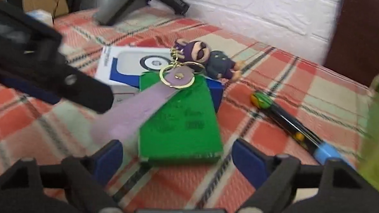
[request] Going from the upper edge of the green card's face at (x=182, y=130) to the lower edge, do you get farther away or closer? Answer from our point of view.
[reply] Closer
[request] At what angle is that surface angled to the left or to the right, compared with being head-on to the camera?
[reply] Right by 6°
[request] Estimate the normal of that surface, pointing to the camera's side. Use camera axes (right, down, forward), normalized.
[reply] (0.12, -0.60, -0.79)
